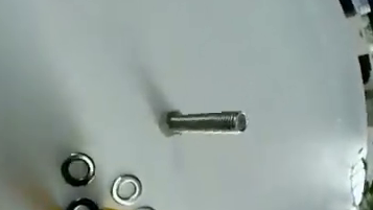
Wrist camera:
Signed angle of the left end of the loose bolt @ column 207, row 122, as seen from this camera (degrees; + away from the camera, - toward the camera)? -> 52
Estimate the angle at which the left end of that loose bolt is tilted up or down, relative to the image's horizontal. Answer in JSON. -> {"direction": "none", "degrees": 0}
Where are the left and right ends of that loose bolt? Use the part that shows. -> column 166, row 123 and column 247, row 122
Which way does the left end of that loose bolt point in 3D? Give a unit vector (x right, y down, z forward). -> (-0.58, 0.08, 0.81)
